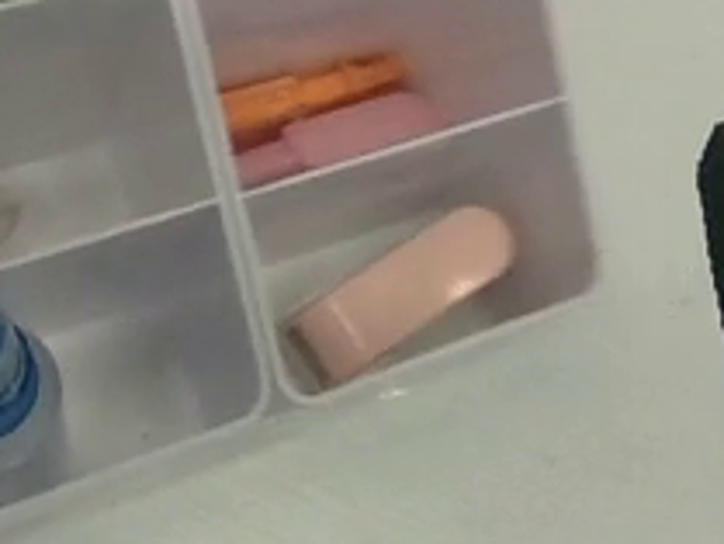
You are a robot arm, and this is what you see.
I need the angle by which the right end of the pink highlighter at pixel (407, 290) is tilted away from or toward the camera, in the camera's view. away by 5°
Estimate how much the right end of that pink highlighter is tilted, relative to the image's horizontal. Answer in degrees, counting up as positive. 35
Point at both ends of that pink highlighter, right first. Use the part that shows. (506, 221) and (307, 359)
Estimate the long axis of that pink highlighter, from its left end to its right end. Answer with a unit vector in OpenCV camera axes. [0.83, -0.56, 0.06]
